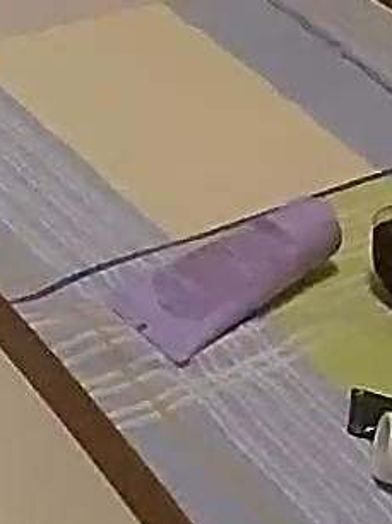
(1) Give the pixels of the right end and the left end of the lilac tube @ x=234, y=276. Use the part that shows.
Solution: x=336, y=213 and x=131, y=340
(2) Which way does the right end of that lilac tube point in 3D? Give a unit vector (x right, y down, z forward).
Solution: [0.75, -0.46, 0.48]
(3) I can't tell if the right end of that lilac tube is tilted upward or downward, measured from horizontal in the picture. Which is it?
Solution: up
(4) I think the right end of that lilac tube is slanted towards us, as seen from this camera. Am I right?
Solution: no
